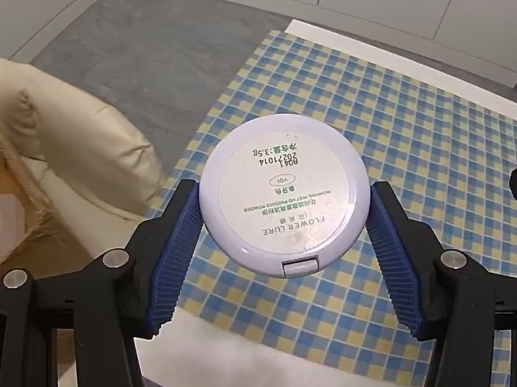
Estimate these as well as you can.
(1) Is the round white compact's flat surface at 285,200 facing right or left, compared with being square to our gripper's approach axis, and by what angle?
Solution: left by 3 deg
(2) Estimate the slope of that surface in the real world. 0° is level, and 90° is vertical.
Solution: 16 deg
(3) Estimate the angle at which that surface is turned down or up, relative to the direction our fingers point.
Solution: up by 45 deg
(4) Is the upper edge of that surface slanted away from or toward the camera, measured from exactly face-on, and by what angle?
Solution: away by 14 deg
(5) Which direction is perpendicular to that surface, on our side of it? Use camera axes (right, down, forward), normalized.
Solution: (-0.08, -0.26, -0.96)
